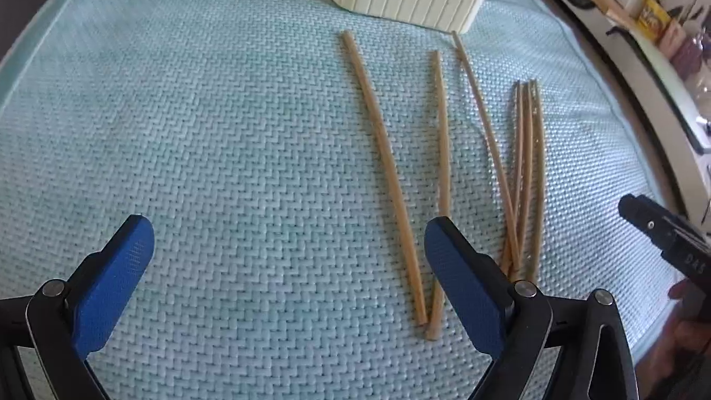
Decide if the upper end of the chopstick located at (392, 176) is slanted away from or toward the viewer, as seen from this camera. away
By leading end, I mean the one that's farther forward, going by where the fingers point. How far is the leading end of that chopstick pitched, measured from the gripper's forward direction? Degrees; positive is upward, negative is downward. 38
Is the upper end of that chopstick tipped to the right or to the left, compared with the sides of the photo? left
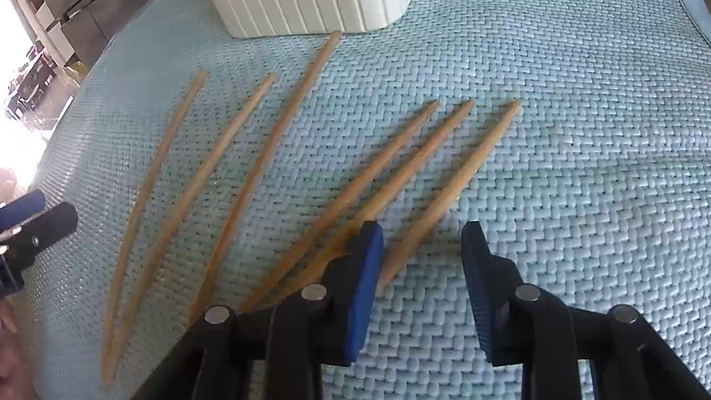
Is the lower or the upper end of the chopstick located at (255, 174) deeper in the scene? upper
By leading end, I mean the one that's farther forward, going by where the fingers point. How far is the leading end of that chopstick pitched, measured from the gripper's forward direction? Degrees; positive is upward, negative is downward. 42
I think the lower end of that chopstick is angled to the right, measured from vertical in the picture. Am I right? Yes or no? no
